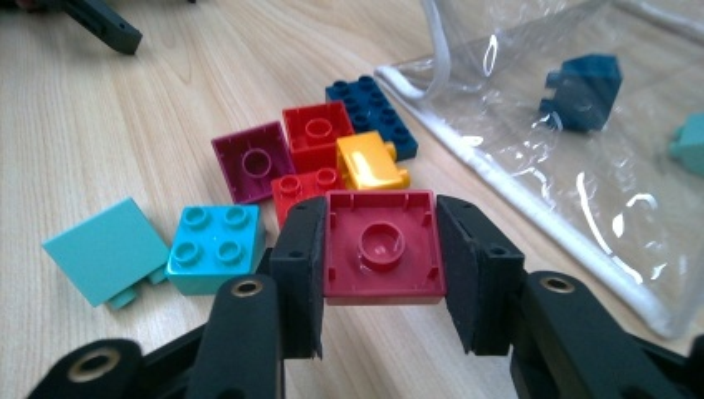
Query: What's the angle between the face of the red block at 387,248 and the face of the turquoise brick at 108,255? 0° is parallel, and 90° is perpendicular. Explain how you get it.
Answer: Normal (right, down, forward): [0.03, -0.54, -0.84]
Other normal: [0.44, -0.05, -0.89]
Result: 38°
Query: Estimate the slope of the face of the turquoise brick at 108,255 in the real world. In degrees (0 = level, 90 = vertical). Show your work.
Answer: Normal (right, down, forward): [0.44, -0.05, -0.89]
Up: [0.01, -0.60, -0.80]
Result: 41°
